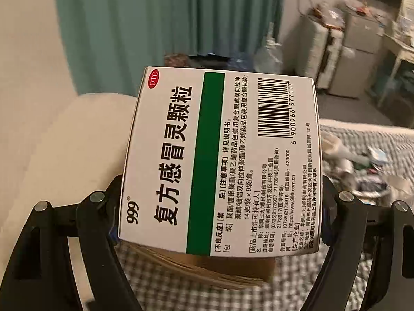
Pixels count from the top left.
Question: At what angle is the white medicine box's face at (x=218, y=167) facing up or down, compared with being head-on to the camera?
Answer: Up by 8 degrees.

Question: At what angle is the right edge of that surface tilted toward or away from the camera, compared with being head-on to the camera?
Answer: 0 degrees.

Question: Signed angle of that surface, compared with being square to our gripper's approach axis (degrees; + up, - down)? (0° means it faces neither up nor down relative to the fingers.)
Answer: 42

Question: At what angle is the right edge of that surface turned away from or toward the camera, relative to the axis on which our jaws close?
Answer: 0 degrees.

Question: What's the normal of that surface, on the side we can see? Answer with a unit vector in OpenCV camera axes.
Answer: (-0.06, -0.20, -0.98)

